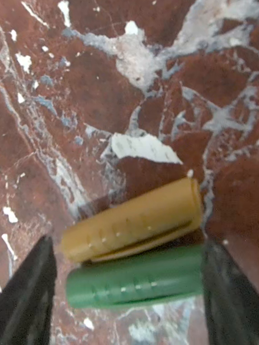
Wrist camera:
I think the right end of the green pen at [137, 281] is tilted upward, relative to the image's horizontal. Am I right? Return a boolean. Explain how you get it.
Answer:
Ends: right [207, 269]; left [66, 293]
Result: True
